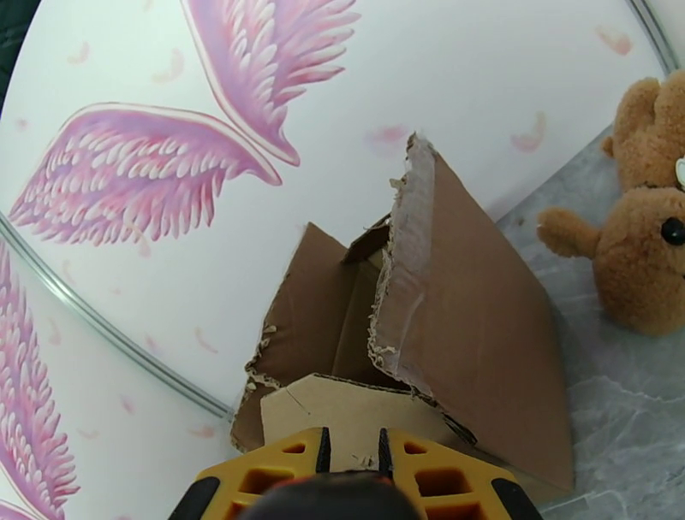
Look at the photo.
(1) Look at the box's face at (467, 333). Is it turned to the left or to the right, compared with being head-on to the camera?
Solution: right
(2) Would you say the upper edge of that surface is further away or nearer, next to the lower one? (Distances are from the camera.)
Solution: further away
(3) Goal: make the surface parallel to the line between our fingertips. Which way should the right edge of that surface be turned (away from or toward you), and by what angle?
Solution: turn it toward me by 42°
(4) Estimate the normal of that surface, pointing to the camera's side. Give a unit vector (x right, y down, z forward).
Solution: (0.65, -0.43, -0.63)
